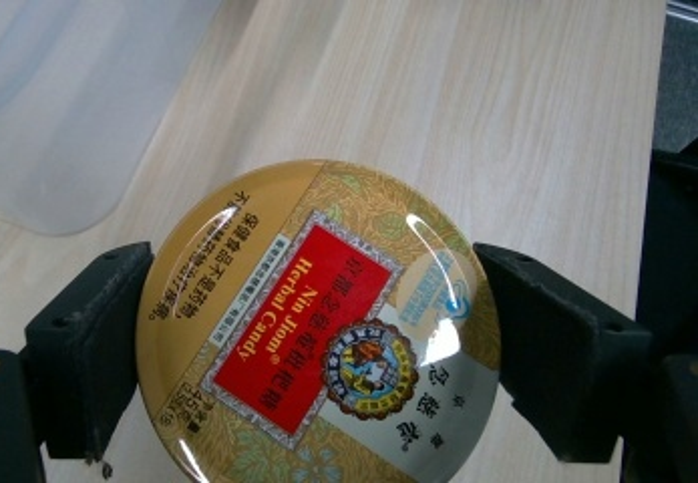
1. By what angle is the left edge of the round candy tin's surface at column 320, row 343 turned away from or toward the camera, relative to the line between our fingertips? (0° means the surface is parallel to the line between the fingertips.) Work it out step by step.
Normal (right, down, forward): x=0.19, y=-0.15, z=-0.97
Line between the fingertips: x=0.98, y=0.01, z=0.17
Result: Toward the camera by 1°
